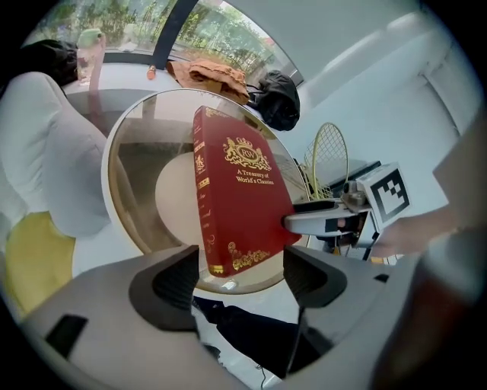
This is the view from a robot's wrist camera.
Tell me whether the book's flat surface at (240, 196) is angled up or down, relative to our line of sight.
up

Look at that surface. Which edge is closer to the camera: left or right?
left

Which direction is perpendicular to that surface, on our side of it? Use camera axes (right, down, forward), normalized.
[0.56, -0.38, -0.74]

